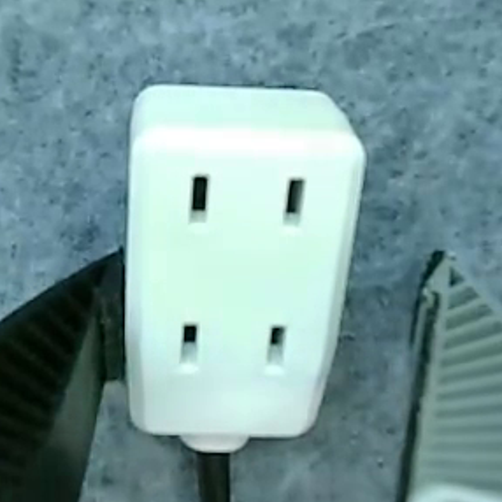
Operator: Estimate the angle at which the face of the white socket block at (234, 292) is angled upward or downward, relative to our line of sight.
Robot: 35 degrees down
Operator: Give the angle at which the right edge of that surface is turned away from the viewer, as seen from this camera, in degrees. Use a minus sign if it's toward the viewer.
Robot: 3
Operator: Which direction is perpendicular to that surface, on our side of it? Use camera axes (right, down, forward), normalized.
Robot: x=0.06, y=0.52, z=-0.85
